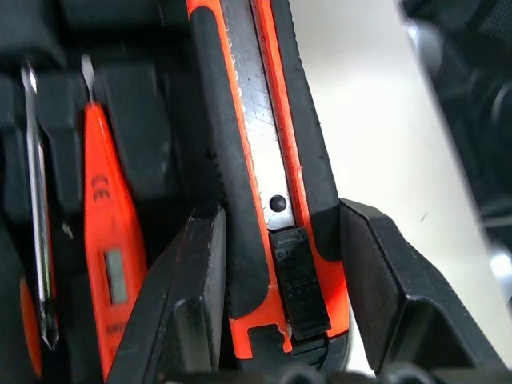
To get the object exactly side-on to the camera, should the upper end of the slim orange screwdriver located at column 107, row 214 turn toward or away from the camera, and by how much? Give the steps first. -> Ends: upper column 92, row 56; lower column 125, row 374
Axis, lower to upper (right, down, forward): [-0.19, -0.96, 0.20]
Result: Turn it toward the camera by 14°
